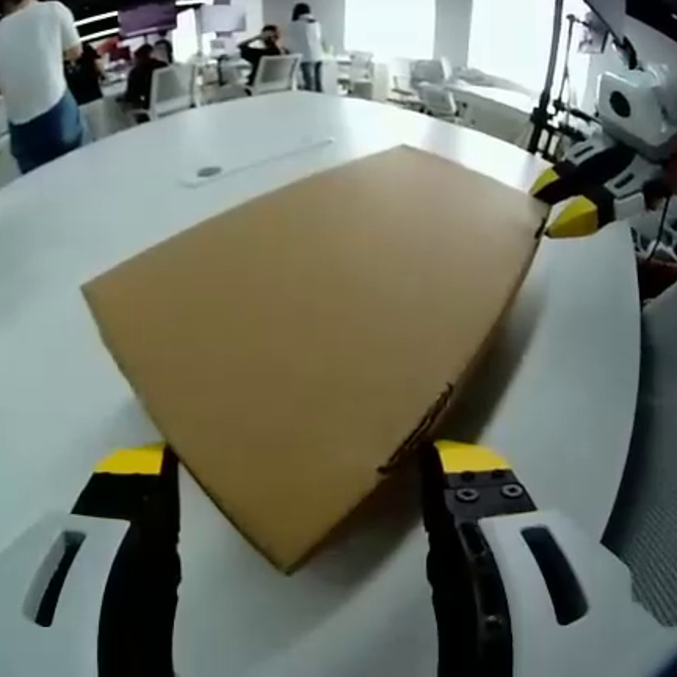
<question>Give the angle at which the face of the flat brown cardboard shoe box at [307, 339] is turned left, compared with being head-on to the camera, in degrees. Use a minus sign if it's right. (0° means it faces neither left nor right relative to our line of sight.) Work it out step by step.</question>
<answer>Normal (right, down, forward): [0.09, -0.62, -0.78]
Result: -1</answer>
